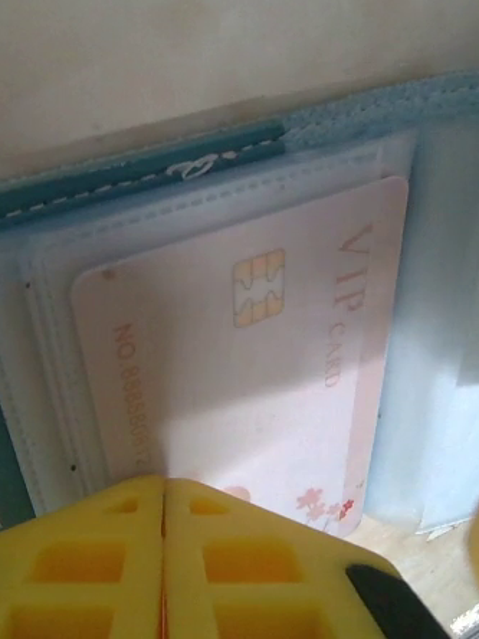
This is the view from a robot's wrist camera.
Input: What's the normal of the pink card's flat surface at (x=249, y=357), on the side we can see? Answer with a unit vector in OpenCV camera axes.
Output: x=0.50, y=0.49, z=-0.72
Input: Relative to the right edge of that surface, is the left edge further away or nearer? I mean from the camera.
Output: Nearer
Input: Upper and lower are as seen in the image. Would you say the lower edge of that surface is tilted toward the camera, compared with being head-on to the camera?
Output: No
